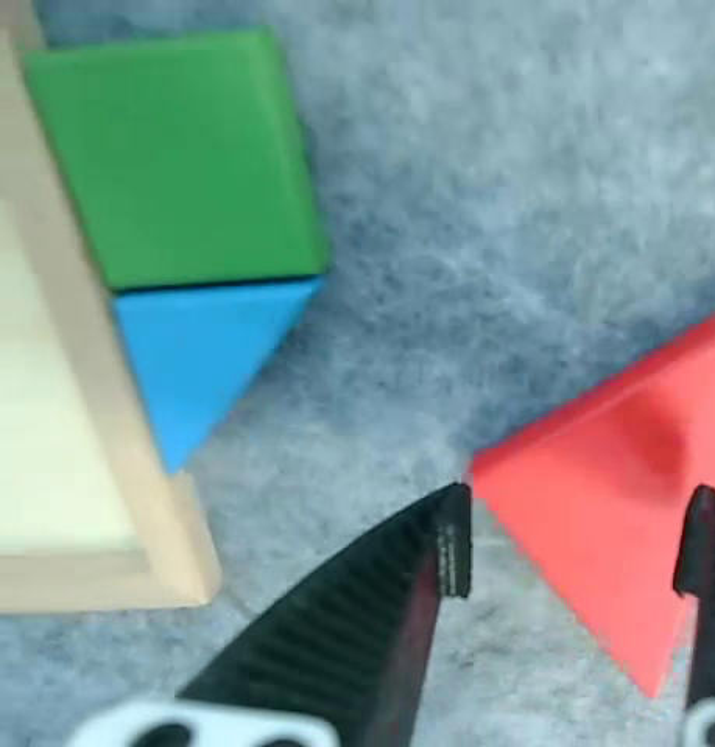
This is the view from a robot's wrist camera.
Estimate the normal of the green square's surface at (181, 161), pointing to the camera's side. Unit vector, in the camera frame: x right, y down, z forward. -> [-0.22, 0.44, -0.87]
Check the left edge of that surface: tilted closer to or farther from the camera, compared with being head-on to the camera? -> Farther.
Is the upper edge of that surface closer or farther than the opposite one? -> Closer.
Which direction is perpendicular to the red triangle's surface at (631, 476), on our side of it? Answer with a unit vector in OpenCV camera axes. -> [-0.23, 0.43, -0.88]
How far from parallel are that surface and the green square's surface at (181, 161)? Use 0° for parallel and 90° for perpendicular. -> 1 degree.
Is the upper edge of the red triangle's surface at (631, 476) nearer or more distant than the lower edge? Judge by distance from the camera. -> Nearer.
